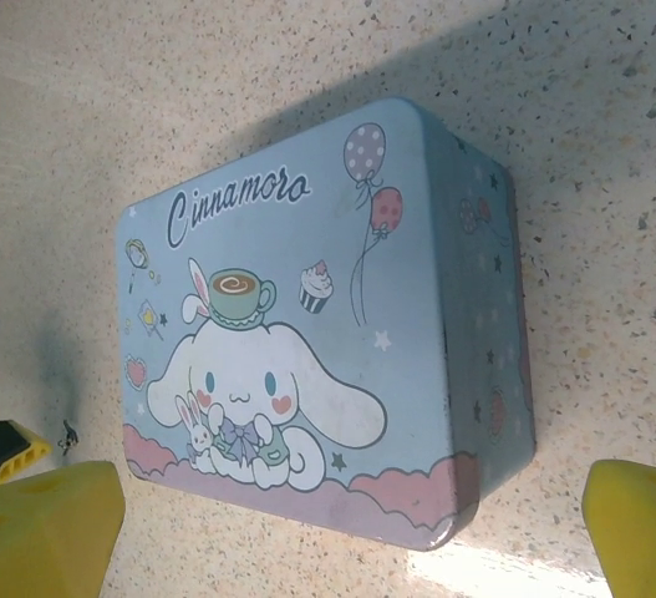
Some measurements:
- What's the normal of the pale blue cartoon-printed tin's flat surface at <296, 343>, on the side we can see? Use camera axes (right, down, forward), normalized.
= (-0.65, 0.00, -0.76)
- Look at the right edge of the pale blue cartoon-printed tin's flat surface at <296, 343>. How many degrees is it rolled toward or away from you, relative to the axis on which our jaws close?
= toward me by 38 degrees
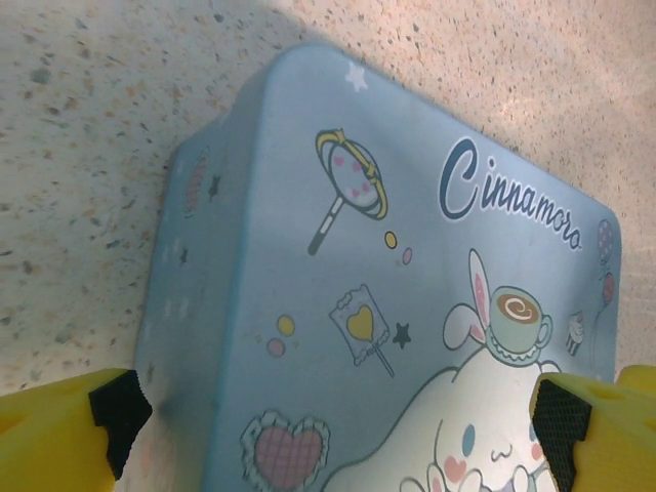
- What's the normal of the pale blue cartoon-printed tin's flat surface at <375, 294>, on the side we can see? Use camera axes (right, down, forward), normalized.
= (0.59, 0.00, -0.81)
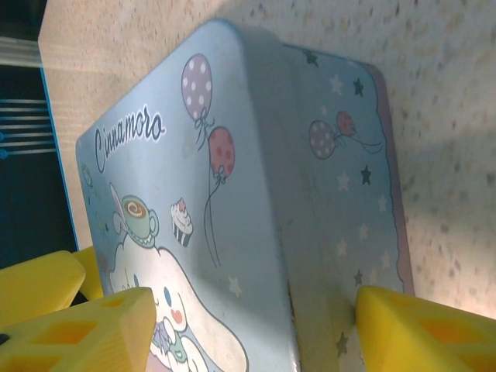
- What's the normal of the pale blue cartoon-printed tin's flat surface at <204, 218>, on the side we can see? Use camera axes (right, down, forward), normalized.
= (-0.74, 0.15, -0.65)
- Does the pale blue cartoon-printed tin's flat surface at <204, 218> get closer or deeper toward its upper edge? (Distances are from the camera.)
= closer
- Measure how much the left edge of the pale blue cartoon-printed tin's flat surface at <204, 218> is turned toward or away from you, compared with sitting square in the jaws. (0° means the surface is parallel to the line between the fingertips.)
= away from me by 47 degrees
